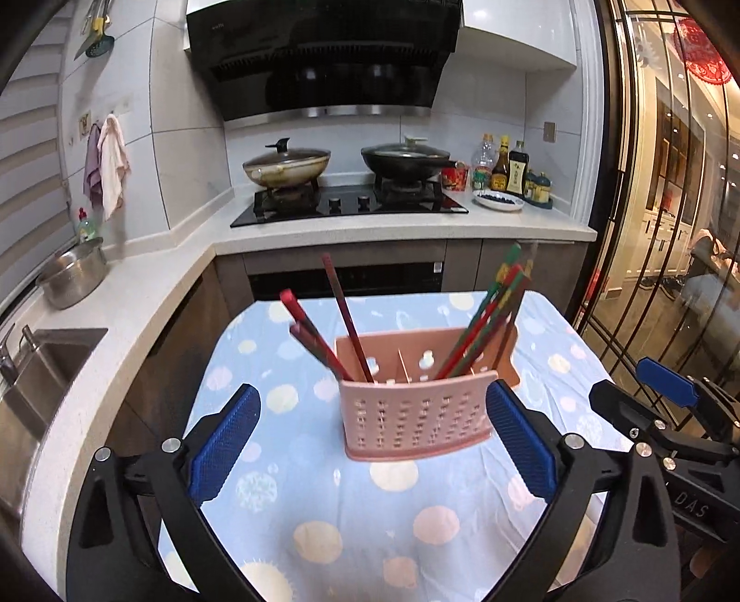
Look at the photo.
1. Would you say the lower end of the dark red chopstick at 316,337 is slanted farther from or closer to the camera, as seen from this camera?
Farther
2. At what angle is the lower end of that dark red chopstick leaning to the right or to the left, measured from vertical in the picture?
37 degrees right
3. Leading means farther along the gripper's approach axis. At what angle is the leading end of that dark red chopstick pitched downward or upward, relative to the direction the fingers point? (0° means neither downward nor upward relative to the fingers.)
58 degrees down
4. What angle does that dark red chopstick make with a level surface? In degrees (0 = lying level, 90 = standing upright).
70 degrees
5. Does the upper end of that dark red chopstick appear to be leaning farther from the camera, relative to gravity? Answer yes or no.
No
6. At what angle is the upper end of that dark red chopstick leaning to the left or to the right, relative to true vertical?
19 degrees left
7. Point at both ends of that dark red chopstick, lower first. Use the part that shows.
350,382 and 283,290
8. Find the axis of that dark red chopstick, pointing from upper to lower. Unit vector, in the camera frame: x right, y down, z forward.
(0.28, 0.64, 0.71)
